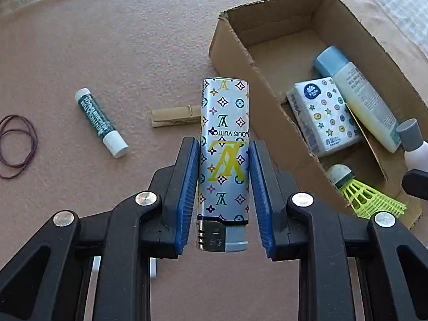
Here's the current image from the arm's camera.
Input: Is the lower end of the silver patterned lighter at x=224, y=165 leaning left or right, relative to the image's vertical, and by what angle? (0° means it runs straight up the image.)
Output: Left by 2 degrees.
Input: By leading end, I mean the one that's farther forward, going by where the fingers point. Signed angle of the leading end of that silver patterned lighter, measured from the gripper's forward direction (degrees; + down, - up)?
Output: -50
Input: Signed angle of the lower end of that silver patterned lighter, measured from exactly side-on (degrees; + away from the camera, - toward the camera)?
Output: -6
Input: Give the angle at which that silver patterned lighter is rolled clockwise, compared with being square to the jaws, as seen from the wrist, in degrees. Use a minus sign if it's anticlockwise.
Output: 3
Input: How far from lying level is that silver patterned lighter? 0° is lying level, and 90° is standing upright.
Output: 11 degrees.
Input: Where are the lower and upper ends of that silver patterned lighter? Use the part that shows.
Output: x=220, y=252 and x=227, y=77
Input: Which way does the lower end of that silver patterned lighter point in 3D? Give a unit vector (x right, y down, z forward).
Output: (-0.05, 0.99, -0.11)
